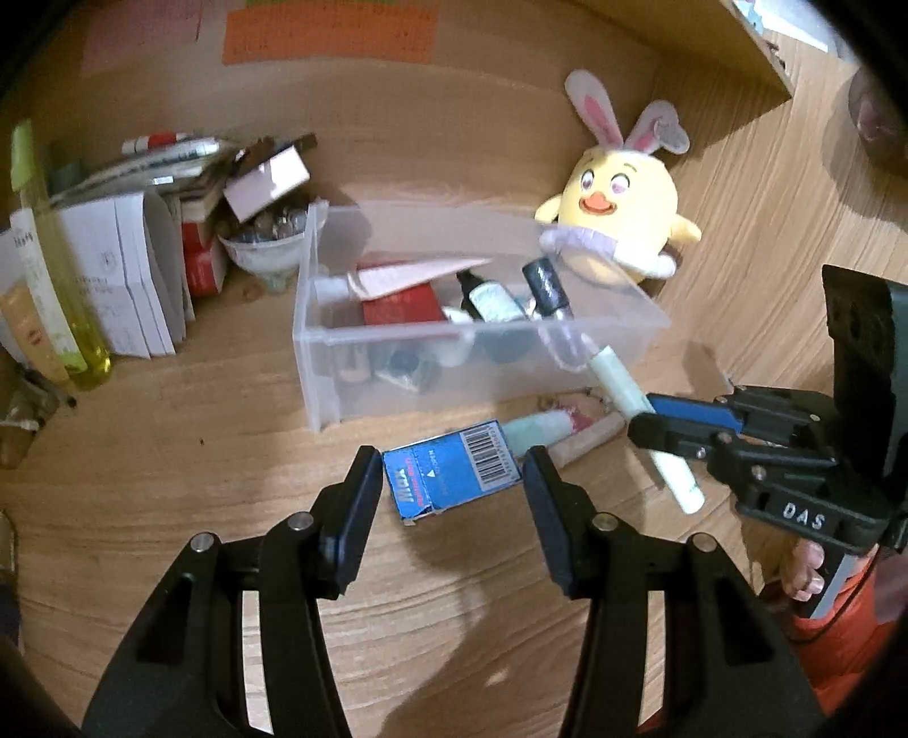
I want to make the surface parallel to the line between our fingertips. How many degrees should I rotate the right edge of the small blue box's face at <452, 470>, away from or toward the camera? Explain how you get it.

Normal (right, down, forward): [0.10, -0.50, -0.86]
Line between the fingertips: [1.00, 0.01, 0.02]
Result: turn it toward the camera by 5°

